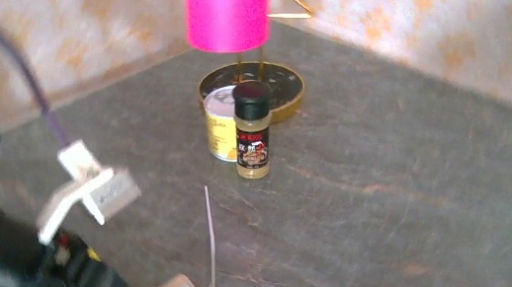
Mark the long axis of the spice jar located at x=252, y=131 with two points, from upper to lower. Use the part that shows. x=252, y=81 and x=251, y=178
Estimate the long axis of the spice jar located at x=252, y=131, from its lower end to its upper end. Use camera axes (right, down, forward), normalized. [0.01, -0.85, -0.52]
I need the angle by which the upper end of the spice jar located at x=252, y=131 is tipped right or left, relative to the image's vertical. Right by 1 degree.
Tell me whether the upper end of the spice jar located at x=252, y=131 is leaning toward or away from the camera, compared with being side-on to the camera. Toward the camera.
